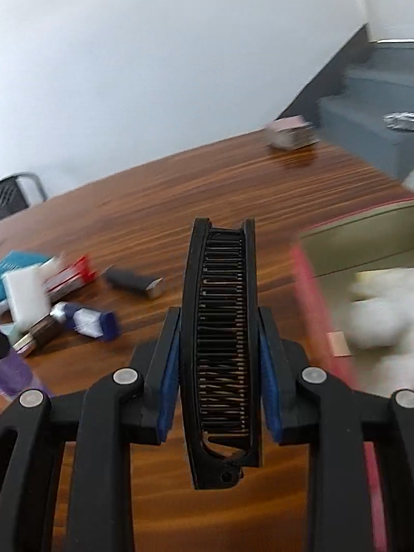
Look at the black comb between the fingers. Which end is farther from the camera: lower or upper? The upper end.
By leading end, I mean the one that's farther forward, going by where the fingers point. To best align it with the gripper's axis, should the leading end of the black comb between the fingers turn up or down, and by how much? Turn it 46° down.
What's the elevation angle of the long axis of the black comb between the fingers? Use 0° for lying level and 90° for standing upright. 28°.
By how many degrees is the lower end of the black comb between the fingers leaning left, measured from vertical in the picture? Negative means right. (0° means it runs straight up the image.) -1
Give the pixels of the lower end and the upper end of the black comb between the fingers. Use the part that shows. 224,490 and 218,218
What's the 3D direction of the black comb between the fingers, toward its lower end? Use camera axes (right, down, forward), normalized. (0.00, 0.92, -0.38)
